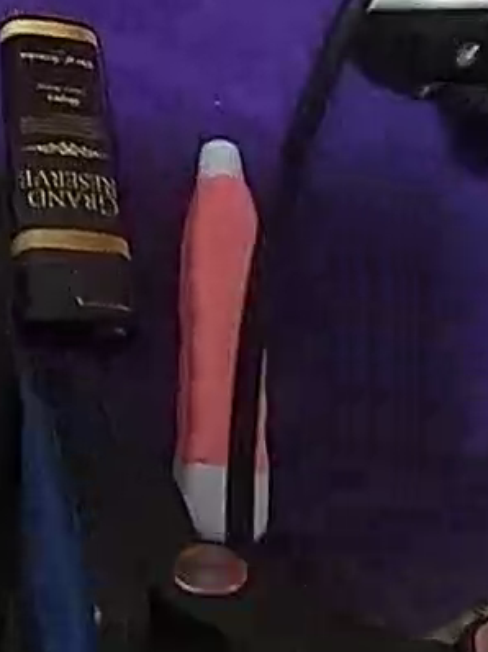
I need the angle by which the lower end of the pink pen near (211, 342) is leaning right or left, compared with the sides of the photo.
Left by 4 deg
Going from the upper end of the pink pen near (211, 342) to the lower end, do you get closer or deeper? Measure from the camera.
Closer
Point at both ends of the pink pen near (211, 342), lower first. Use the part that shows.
(193, 543) and (221, 140)
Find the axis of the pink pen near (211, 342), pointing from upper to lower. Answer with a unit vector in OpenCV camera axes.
(-0.03, 0.87, -0.50)
